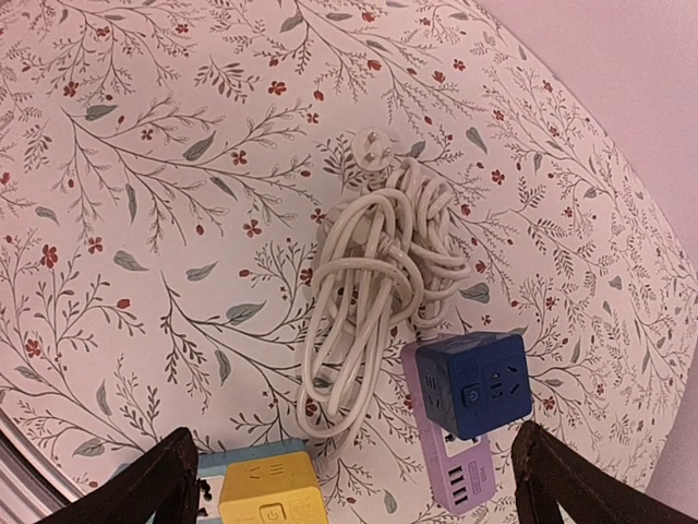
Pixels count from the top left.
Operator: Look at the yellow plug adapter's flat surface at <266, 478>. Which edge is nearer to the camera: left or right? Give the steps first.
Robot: Normal (right, down, forward): x=-0.18, y=-0.98, z=0.07
Result: Right.
